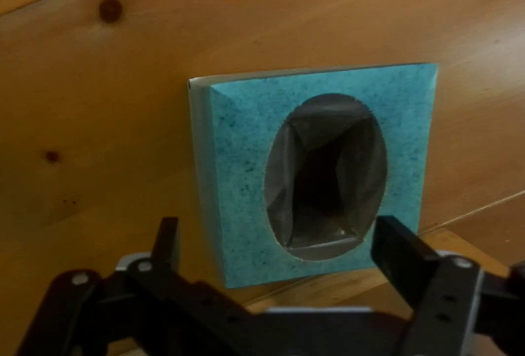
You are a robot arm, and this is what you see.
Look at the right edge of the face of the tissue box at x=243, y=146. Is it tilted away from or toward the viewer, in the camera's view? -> away from the viewer
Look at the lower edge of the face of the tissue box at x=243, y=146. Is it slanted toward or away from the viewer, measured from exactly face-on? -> away from the viewer
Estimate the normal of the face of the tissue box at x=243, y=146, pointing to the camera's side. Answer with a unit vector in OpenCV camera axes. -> x=0.26, y=0.31, z=-0.91
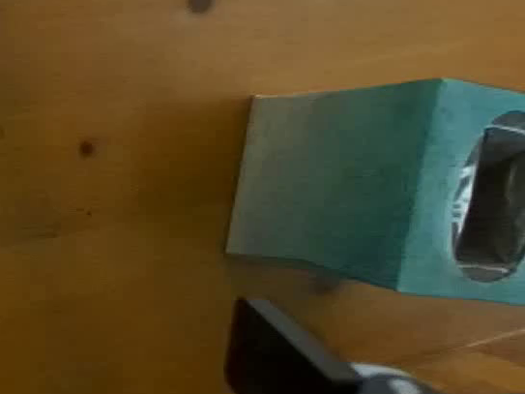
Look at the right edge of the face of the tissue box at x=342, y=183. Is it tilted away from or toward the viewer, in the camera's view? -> toward the viewer
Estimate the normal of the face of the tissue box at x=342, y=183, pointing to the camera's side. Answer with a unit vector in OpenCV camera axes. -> x=-0.75, y=-0.11, z=-0.65
